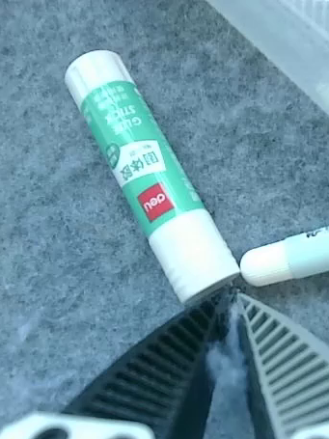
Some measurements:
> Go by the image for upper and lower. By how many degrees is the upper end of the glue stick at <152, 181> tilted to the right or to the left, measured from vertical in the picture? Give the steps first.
Ends: upper <83, 54>; lower <212, 293>
Result: 28 degrees left
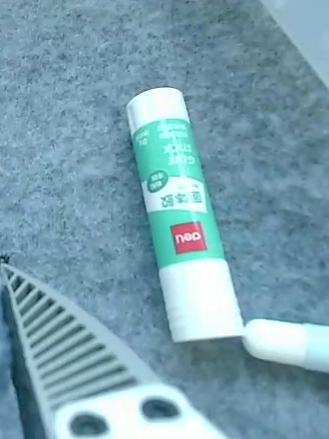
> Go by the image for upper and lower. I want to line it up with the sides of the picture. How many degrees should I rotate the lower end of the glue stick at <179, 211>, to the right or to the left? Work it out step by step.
Ends: lower <208, 339>; upper <152, 89>
Result: turn it 13 degrees left
